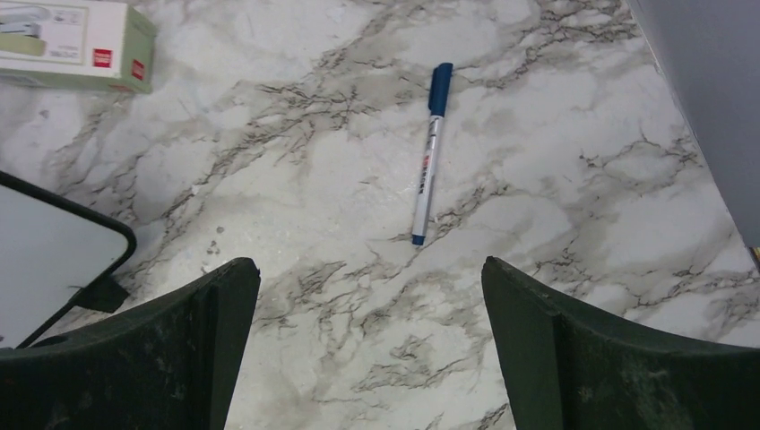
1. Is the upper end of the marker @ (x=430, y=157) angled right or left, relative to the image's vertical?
Right.
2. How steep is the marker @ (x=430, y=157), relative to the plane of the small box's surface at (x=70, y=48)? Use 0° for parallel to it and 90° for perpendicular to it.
0°.
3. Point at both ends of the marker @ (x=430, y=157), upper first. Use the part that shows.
(x=443, y=62) and (x=417, y=245)
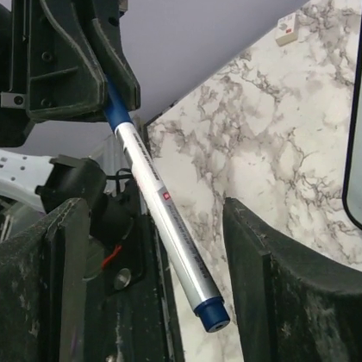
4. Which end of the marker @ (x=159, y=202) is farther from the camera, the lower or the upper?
Upper.
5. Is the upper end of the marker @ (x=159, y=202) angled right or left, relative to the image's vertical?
Left.
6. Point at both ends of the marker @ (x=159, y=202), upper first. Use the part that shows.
(x=103, y=82) and (x=218, y=330)
